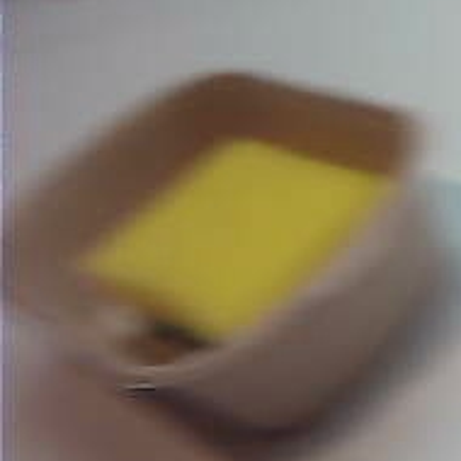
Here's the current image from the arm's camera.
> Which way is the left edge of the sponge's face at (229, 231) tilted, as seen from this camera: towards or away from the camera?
Away.
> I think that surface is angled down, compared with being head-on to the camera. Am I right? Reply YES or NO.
NO
